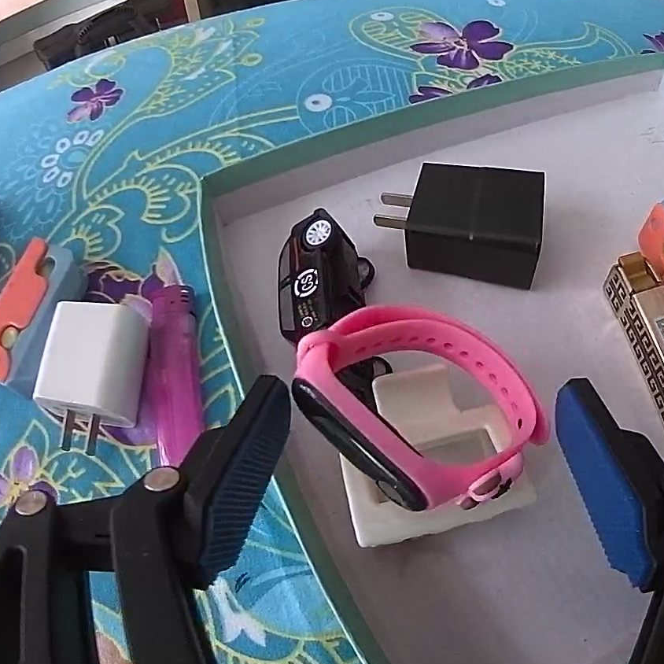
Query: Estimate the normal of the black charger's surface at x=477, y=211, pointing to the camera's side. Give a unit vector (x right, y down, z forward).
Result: (-0.21, -0.45, -0.86)
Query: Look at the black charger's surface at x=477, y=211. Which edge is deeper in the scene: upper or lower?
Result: upper
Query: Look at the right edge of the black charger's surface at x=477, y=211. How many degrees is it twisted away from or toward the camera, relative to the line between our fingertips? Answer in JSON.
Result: {"direction": "toward", "degrees": 4}
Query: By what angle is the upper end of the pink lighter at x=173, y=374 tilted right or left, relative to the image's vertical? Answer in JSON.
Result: {"direction": "left", "degrees": 2}
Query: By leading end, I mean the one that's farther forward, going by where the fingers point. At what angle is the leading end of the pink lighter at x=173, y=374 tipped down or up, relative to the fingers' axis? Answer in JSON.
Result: {"direction": "up", "degrees": 42}
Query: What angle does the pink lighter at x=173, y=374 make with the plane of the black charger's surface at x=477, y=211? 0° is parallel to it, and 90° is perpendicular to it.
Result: 4 degrees
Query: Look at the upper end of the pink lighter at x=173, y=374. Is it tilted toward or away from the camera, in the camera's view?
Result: away
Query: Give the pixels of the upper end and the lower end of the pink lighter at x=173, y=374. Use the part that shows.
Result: x=173, y=283 and x=179, y=465
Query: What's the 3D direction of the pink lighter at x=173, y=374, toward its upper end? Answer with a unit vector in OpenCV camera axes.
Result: (-0.15, -0.89, 0.43)
